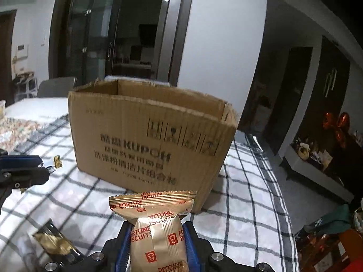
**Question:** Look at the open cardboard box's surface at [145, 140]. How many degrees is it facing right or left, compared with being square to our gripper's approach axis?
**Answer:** Left by 23°

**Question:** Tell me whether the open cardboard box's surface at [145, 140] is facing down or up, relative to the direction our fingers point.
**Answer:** Down

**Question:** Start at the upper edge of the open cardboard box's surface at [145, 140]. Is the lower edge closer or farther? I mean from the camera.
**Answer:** Farther

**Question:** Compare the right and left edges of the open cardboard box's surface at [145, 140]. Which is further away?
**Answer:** Left

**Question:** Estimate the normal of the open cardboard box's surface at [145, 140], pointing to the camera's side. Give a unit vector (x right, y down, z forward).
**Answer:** x=-0.23, y=0.39, z=-0.89

